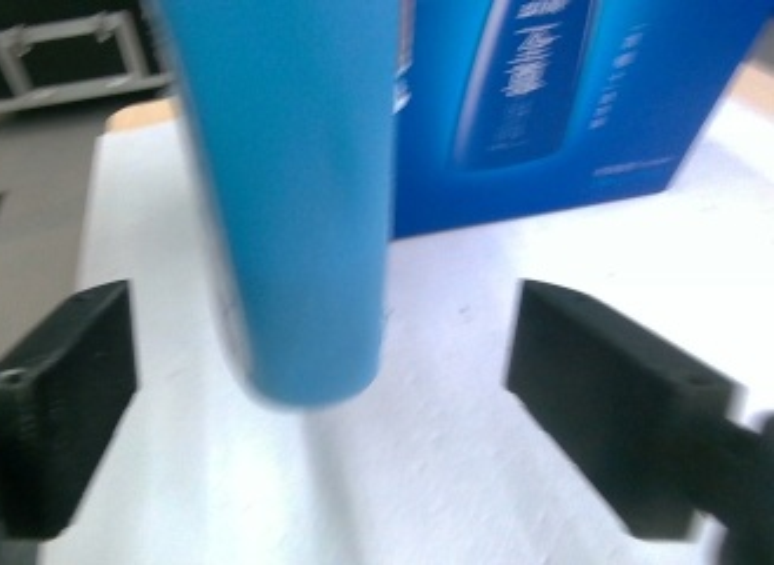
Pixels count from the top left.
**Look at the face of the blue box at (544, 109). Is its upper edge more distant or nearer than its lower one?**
Nearer.

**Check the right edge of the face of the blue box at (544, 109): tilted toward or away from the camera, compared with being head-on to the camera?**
Away.

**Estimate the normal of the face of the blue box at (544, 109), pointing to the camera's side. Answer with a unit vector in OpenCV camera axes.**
x=0.29, y=0.72, z=-0.63

